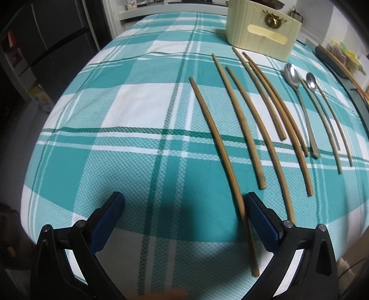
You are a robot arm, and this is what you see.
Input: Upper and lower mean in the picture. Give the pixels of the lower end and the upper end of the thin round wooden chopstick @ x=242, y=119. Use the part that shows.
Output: x=262, y=189 and x=211, y=54
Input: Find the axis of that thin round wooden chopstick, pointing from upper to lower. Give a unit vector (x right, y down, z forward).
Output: (0.08, 0.89, -0.45)
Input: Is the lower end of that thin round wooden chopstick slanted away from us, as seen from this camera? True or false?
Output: False
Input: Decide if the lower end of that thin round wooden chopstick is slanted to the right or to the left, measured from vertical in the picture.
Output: Right
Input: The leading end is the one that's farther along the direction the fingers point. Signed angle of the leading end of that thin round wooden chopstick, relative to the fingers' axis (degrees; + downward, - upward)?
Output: -49
